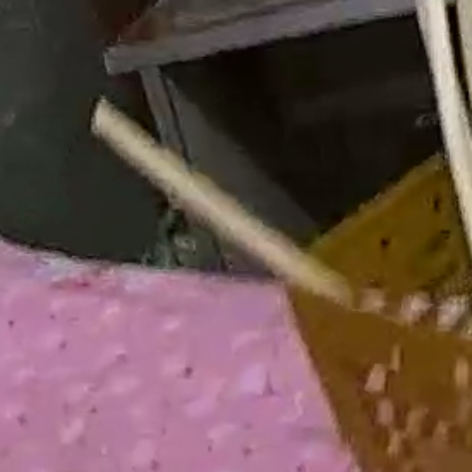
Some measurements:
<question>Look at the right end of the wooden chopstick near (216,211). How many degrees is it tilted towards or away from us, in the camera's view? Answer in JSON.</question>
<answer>{"direction": "away", "degrees": 4}</answer>
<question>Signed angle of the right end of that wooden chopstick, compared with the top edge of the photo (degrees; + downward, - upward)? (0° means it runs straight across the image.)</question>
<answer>37</answer>
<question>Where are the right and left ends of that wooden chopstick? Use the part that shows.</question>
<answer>(346,303) and (92,112)</answer>
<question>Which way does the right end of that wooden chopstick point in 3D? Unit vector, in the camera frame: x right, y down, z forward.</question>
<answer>(0.83, 0.55, 0.09)</answer>
